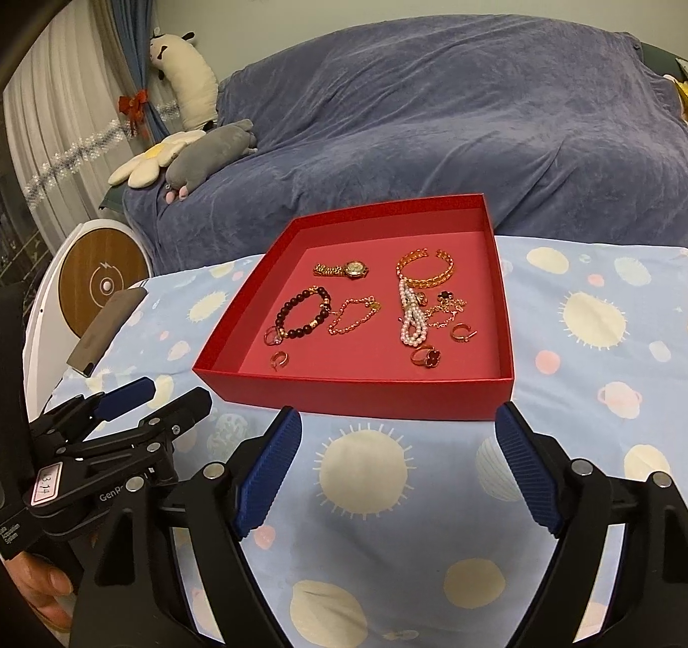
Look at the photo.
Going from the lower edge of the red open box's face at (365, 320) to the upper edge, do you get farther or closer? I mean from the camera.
farther
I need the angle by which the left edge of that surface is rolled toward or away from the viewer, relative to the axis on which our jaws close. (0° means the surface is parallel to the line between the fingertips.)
away by 12°
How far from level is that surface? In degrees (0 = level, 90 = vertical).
1°
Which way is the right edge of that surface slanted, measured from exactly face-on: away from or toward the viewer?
toward
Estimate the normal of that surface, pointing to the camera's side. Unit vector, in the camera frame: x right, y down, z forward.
[-0.32, -0.67, -0.67]
